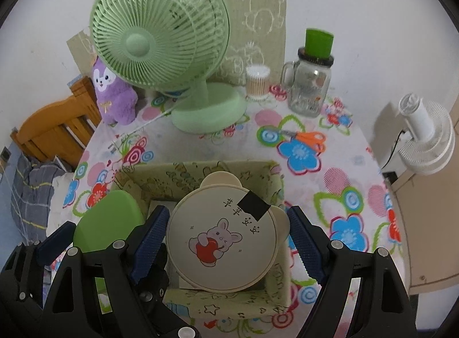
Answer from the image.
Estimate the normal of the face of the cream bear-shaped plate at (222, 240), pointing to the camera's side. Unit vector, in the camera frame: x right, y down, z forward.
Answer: (-0.05, -0.37, -0.93)
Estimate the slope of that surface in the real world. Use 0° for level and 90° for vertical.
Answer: 11°.
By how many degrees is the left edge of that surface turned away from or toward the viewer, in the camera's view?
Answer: 5° away.
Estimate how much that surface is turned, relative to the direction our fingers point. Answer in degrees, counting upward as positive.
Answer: 39
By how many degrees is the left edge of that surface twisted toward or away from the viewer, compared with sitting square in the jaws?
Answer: 3° away.
